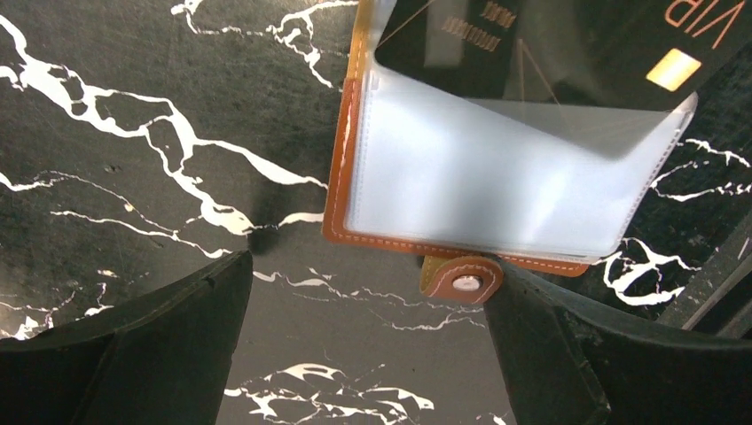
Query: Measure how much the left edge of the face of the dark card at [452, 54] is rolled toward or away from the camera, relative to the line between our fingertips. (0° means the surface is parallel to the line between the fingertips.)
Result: 5 degrees away from the camera
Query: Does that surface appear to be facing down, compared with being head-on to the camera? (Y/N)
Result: Y
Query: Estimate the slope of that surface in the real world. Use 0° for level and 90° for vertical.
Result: 7 degrees
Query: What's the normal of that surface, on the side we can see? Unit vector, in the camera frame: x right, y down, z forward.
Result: [-0.07, 0.55, -0.83]
